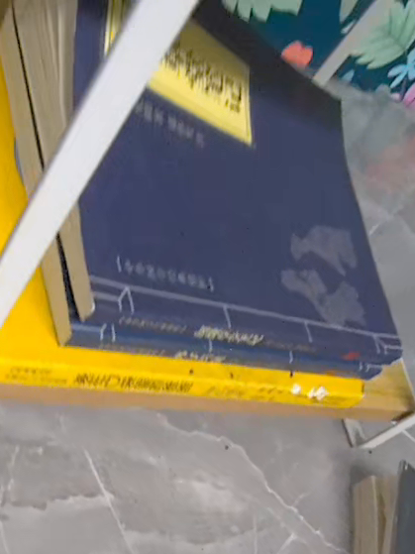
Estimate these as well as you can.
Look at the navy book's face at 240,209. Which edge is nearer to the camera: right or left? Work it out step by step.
Normal (right, down, forward): x=0.68, y=-0.48, z=-0.56
Result: left
